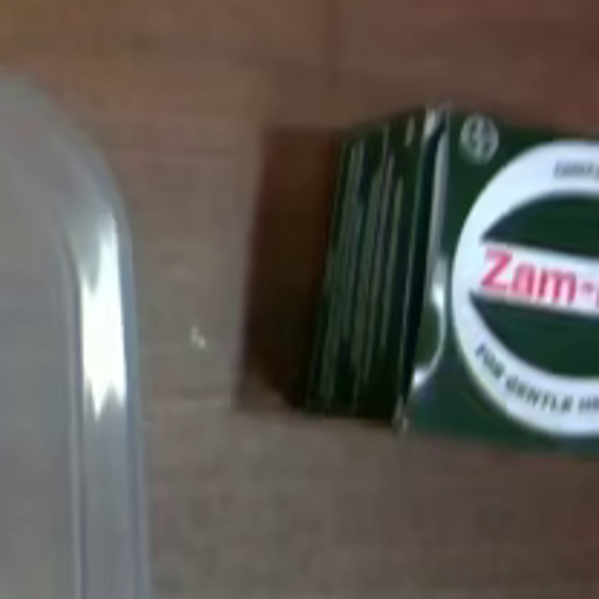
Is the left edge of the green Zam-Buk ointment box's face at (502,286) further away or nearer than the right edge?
nearer
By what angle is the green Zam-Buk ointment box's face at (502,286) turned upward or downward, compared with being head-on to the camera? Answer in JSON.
{"direction": "up", "degrees": 1}
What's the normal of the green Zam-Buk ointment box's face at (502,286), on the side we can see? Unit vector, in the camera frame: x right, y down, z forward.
x=0.63, y=0.00, z=-0.78
